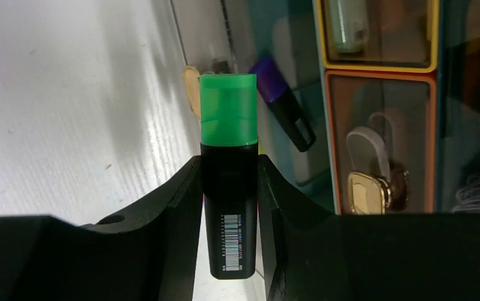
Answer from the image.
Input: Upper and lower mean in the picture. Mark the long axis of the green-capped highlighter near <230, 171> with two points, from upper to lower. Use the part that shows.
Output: <229, 74> and <232, 278>
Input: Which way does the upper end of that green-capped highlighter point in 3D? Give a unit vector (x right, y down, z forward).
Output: (-0.01, -0.96, -0.29)
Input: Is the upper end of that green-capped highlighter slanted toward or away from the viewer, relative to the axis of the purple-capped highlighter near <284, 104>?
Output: Away
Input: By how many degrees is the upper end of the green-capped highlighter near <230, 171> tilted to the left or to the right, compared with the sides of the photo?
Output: 1° left
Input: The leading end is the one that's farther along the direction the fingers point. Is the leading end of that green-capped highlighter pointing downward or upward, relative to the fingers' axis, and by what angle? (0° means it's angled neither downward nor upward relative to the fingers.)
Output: 51° up
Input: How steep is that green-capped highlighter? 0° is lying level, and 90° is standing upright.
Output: 2°
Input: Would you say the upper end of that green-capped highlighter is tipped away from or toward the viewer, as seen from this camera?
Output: Toward
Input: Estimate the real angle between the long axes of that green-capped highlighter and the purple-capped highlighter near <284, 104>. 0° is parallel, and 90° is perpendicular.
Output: 36°
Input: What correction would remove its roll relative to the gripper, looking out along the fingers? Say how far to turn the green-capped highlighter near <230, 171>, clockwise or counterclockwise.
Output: 0°
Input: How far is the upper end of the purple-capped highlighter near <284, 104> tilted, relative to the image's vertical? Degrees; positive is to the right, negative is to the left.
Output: -29
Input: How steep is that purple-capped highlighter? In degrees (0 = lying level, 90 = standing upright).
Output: 0°
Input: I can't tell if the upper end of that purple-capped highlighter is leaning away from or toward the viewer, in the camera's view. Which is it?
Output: Toward
